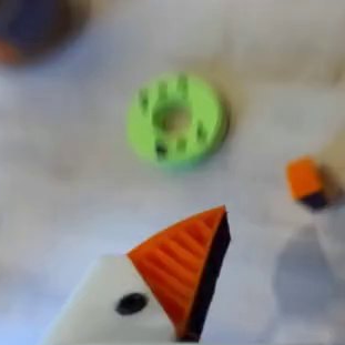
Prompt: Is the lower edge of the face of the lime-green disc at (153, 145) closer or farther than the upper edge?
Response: Closer

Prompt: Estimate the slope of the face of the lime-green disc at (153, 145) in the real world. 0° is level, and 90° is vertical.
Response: 1 degree

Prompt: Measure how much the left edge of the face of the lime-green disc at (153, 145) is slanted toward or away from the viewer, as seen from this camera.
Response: Away by 29 degrees

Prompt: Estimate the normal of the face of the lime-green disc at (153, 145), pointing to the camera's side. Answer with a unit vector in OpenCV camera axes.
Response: [-0.43, -0.25, -0.87]

